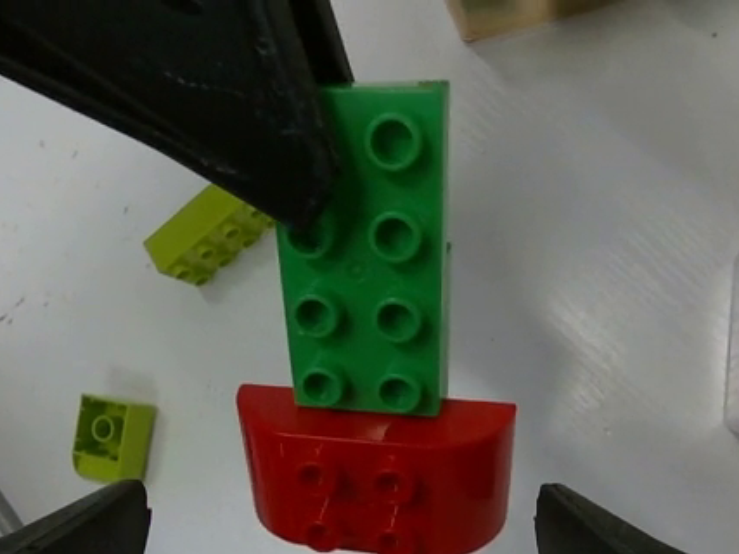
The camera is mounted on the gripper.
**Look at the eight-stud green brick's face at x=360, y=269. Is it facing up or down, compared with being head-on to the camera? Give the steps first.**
Normal (right, down, forward): [-0.16, 0.33, -0.93]
Result: Down

